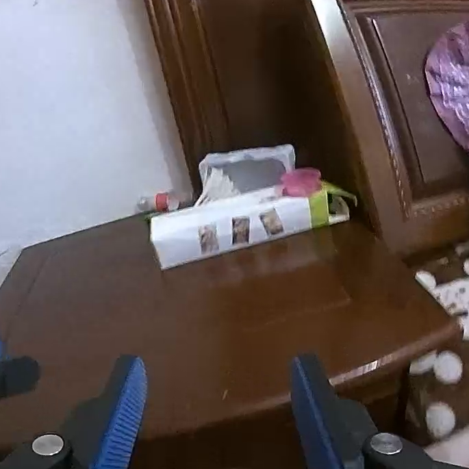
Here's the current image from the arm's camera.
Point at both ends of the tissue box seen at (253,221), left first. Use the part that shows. (152,245) and (354,198)
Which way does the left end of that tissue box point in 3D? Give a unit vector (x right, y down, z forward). (-0.97, 0.23, -0.07)
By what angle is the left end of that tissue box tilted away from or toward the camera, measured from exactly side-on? Toward the camera by 7 degrees
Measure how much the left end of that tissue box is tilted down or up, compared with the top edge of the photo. Down by 13 degrees
